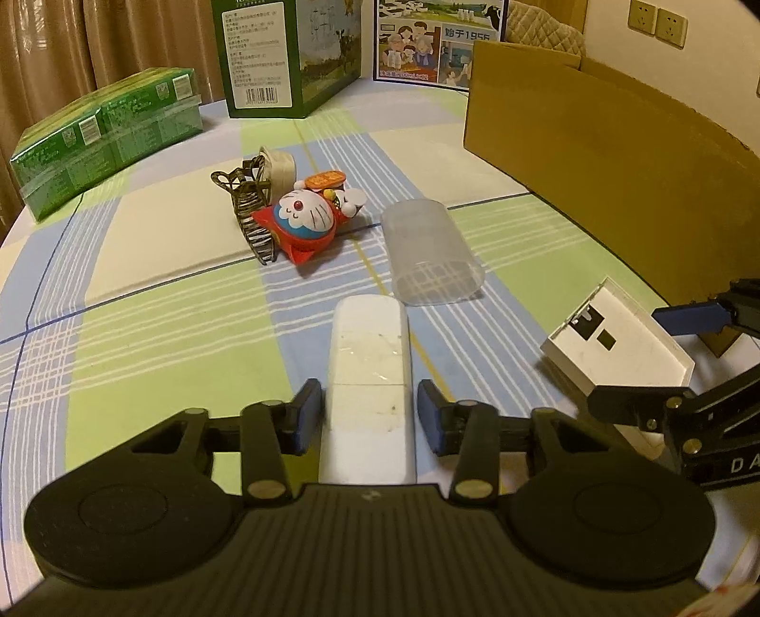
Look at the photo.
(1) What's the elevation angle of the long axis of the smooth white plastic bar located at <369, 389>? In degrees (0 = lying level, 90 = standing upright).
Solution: 4 deg.
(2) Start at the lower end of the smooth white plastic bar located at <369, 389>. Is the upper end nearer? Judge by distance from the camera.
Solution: No.
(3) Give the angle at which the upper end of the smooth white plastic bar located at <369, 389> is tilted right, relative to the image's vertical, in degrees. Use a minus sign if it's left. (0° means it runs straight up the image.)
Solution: -2
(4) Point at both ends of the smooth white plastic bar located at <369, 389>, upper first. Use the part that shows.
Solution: <365, 294> and <372, 484>
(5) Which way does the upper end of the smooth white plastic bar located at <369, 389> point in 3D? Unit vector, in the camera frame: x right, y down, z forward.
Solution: (-0.05, -0.72, 0.69)
